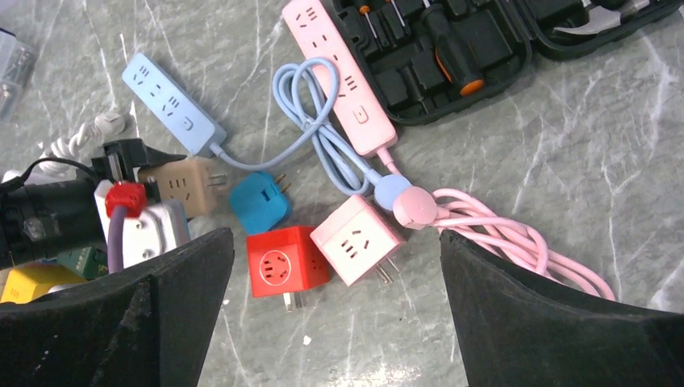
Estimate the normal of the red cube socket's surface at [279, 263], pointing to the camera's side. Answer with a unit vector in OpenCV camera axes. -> (-0.32, -0.11, -0.94)
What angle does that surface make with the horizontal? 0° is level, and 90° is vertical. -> 1°
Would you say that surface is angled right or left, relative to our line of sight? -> left
